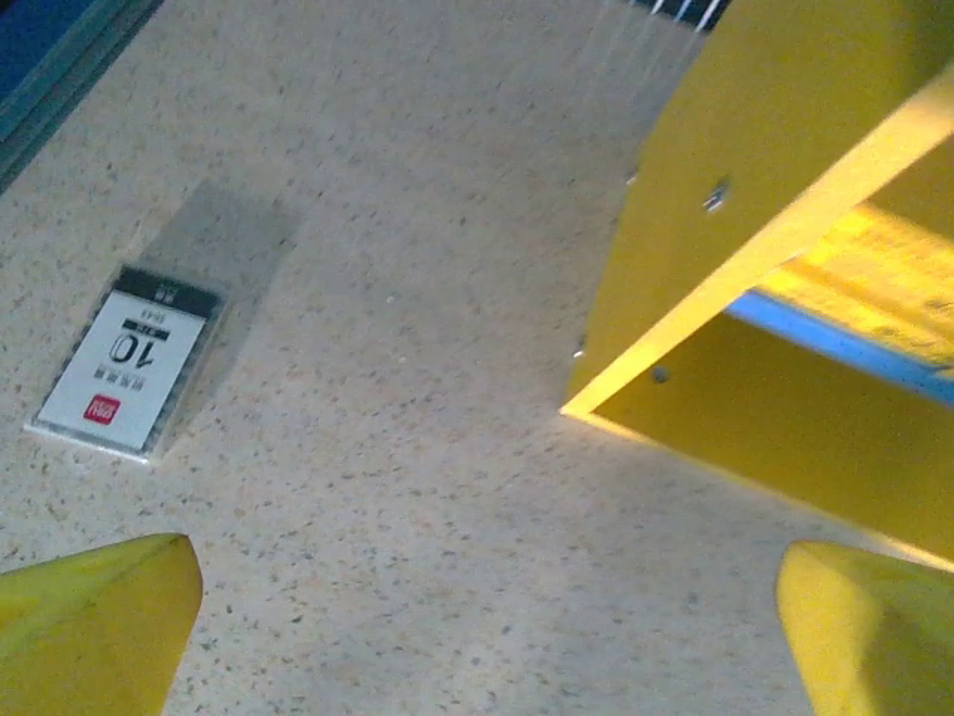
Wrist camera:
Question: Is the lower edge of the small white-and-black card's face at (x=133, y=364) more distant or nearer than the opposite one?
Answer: Nearer.

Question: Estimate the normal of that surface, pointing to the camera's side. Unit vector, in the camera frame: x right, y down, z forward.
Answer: x=0.19, y=-0.36, z=-0.91

